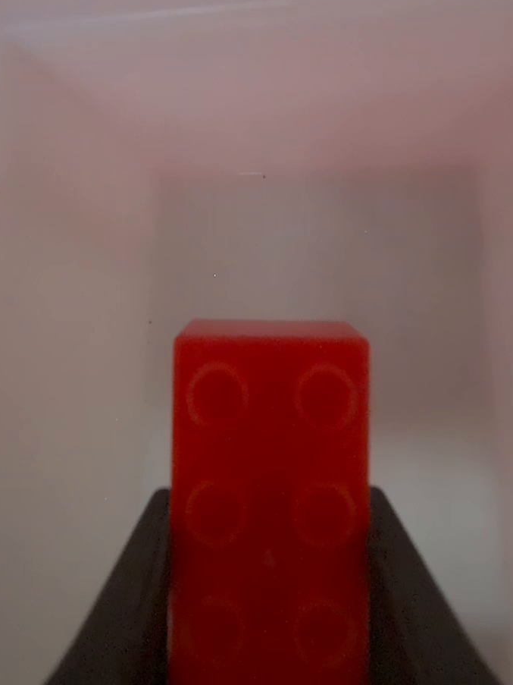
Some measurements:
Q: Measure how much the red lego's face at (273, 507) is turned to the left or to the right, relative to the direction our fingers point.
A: 2° to the left.
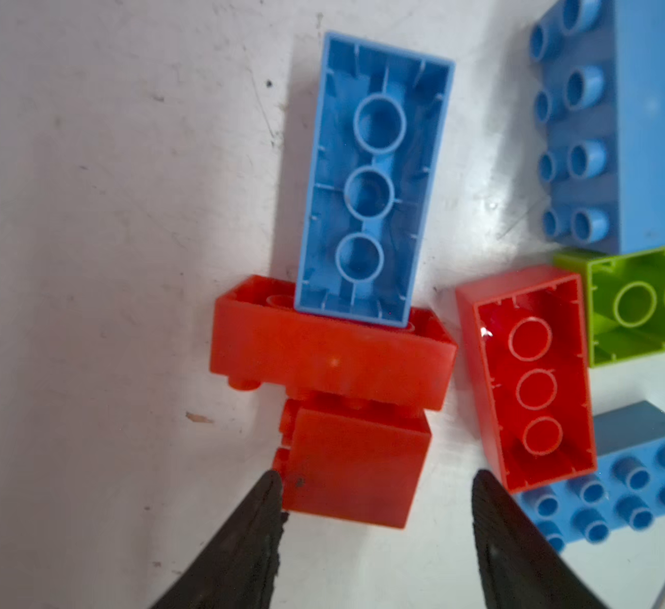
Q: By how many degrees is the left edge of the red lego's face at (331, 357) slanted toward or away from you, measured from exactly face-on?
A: 4° away from me.
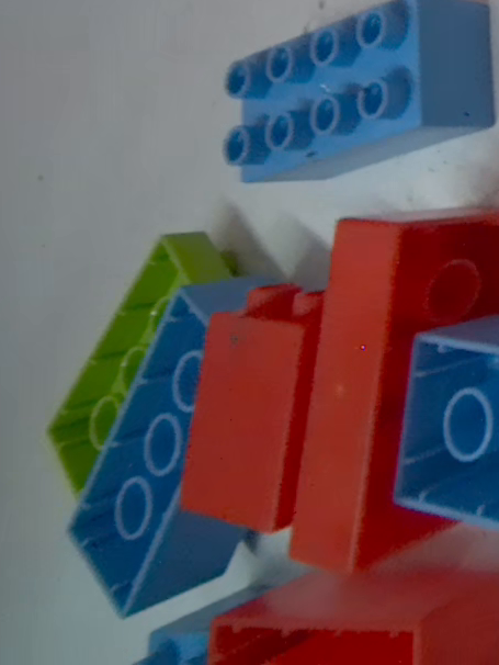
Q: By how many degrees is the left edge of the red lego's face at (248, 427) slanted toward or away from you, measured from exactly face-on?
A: 61° away from me.
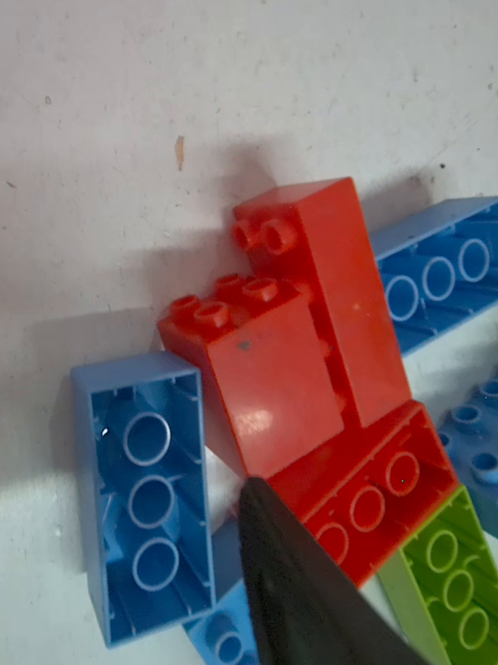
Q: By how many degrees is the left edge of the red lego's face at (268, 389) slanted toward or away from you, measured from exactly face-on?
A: 35° toward me.
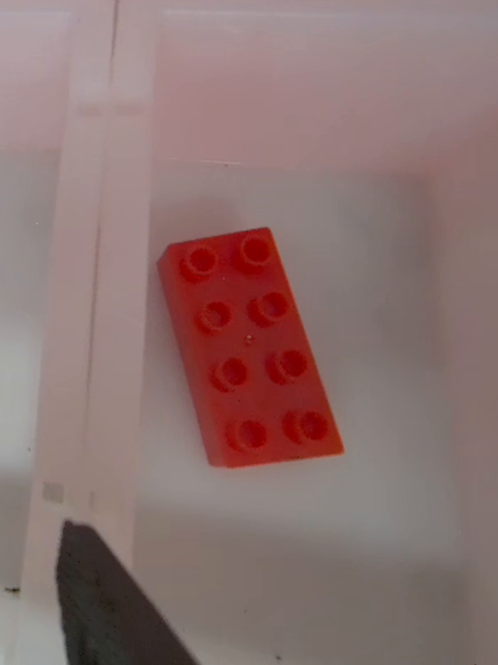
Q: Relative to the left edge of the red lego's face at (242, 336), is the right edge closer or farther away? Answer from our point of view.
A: Farther away.
